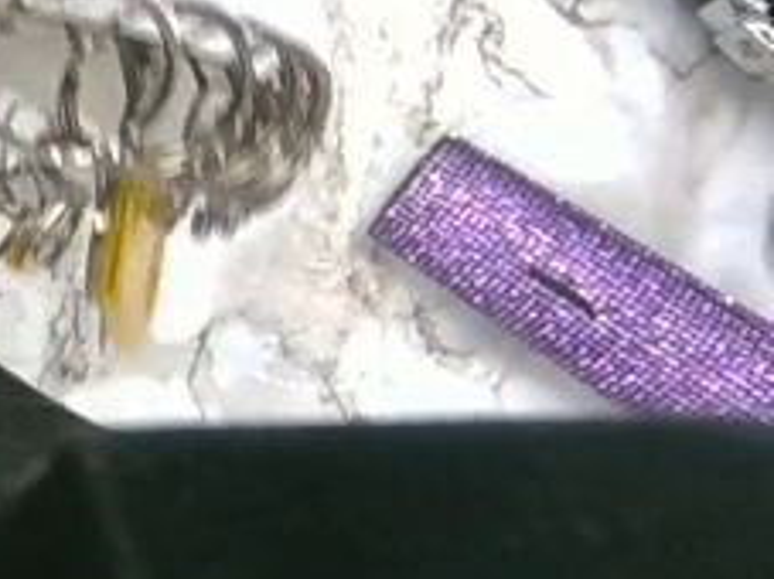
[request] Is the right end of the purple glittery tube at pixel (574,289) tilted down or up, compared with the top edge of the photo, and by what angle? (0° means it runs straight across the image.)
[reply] 34 degrees down
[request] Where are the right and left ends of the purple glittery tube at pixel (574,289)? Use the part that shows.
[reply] (771,421) and (406,176)
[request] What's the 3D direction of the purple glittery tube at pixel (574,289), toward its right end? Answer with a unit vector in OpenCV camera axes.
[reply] x=0.79, y=0.61, z=0.05
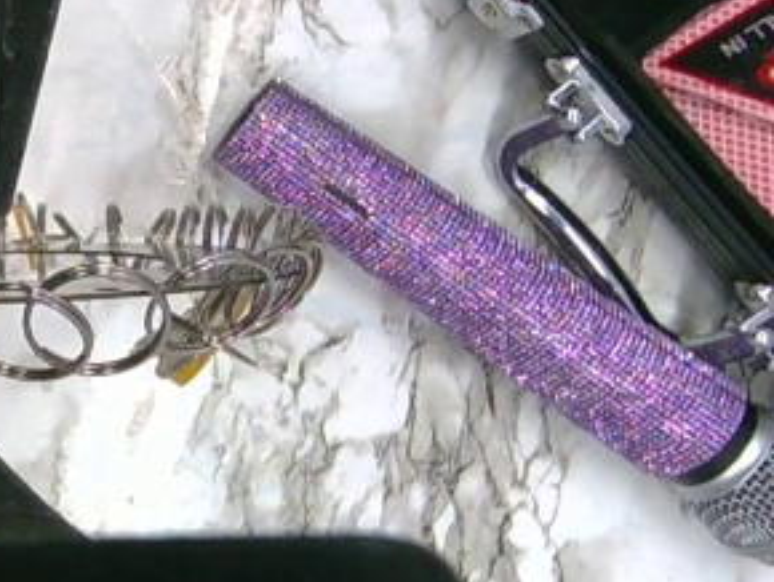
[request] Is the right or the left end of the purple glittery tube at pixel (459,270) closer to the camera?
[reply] The left end
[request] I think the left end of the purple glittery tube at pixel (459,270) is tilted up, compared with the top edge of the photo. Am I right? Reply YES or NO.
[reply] YES
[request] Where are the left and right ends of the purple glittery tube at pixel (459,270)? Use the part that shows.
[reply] (245,114) and (719,457)
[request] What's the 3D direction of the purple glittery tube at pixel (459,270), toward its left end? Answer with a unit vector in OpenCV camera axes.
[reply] x=-0.76, y=-0.60, z=-0.24
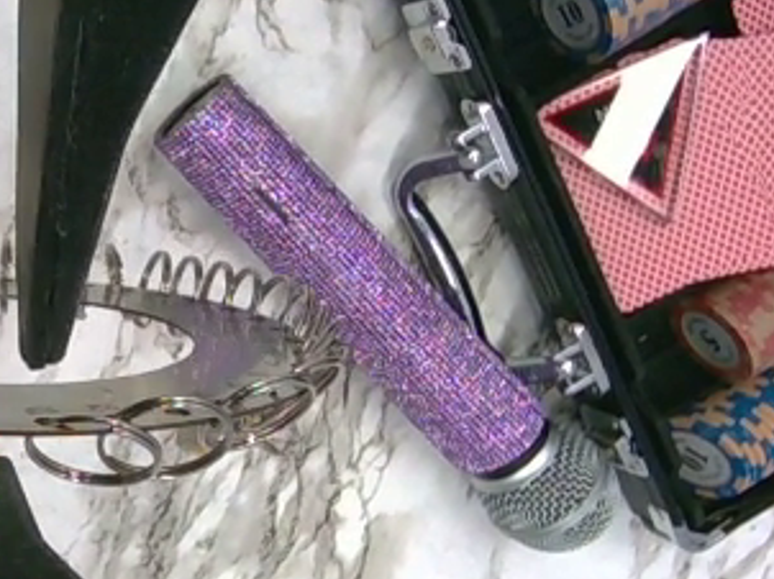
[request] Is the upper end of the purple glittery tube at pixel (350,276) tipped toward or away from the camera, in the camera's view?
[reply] Toward the camera
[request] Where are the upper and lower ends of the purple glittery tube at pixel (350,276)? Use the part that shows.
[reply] (192,101) and (518,465)
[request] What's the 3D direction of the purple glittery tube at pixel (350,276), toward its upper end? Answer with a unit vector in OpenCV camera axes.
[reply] x=-0.59, y=-0.70, z=-0.40
